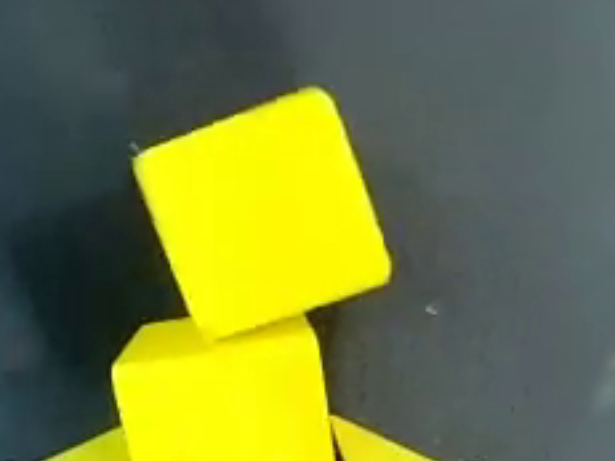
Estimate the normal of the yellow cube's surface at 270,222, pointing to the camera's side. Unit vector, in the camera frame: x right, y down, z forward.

x=0.08, y=0.20, z=-0.98

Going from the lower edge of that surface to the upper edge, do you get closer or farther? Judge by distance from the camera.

Closer

